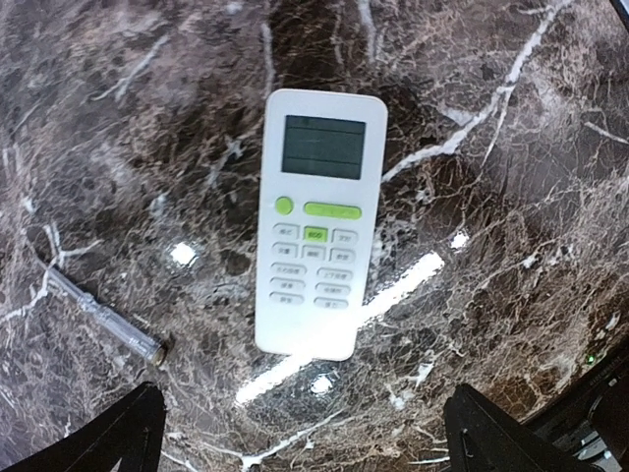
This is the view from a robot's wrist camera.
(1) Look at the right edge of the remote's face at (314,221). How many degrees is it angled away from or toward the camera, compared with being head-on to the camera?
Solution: 4° toward
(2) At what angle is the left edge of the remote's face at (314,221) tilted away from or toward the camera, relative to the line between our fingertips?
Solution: 5° away
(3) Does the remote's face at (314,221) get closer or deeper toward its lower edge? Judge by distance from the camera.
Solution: deeper
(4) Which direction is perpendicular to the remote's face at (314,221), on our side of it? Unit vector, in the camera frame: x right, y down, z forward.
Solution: (-0.07, 0.27, -0.96)
